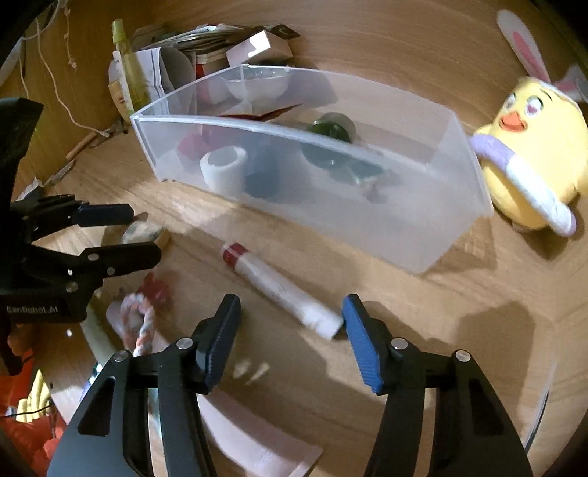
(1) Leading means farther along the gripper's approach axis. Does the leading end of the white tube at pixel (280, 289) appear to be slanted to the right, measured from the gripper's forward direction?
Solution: No.
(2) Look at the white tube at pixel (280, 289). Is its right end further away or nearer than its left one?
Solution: Nearer.
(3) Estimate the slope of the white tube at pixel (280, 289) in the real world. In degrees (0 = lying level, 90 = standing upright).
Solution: 2°.
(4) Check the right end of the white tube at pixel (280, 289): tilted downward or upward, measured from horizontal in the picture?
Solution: Down.
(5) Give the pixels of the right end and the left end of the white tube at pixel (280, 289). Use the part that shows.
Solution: (337, 331) and (224, 245)
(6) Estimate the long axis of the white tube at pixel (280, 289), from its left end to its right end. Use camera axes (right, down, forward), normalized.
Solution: (0.78, 0.50, -0.38)
